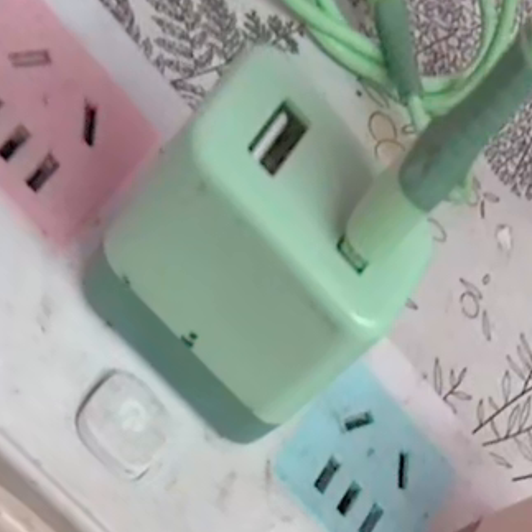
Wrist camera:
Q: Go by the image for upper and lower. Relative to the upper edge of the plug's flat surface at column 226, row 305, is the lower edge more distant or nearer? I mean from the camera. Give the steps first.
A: Normal (right, down, forward): (-0.47, 0.59, -0.65)
Result: more distant
